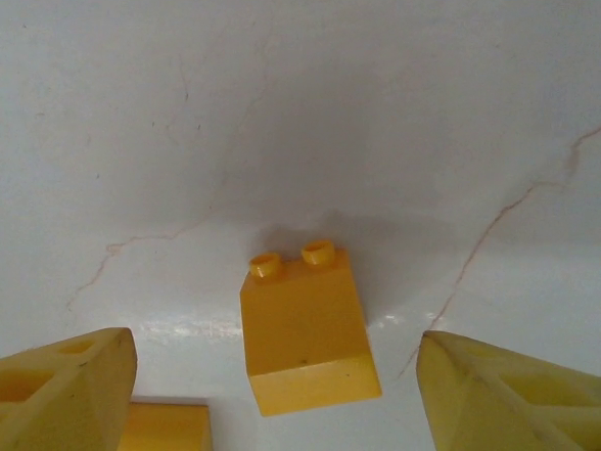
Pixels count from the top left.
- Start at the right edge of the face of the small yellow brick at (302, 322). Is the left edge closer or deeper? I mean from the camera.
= Deeper.
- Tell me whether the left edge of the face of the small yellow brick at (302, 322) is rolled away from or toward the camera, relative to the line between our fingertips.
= Away from the camera.
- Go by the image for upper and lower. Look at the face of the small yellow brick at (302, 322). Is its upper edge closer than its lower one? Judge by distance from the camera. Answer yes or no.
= No.
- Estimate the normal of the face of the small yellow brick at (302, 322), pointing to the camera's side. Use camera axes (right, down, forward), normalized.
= (-0.26, -0.53, -0.81)
